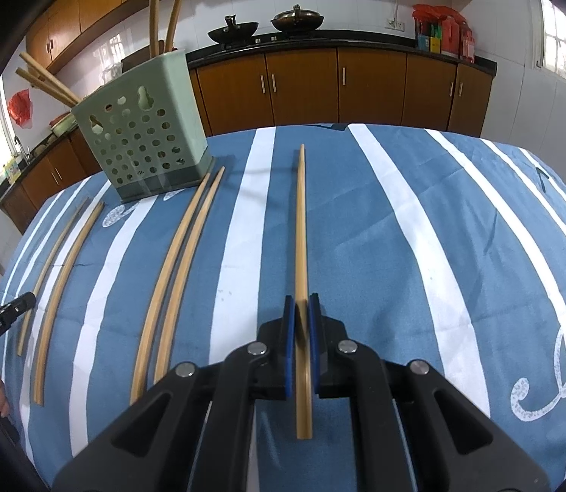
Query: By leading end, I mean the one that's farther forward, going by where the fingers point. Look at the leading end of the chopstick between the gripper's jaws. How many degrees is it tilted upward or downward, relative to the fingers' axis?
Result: 36° up
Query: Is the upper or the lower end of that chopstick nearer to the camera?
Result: Lower
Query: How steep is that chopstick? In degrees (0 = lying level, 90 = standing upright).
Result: 0°
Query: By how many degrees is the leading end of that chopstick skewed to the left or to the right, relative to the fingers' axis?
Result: 1° left
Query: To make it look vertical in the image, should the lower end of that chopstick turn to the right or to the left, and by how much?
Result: Turn it 1° left
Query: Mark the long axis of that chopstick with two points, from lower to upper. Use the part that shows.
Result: column 304, row 439 and column 300, row 144
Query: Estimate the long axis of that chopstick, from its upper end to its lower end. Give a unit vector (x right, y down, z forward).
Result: x=-0.04, y=0.77, z=-0.64
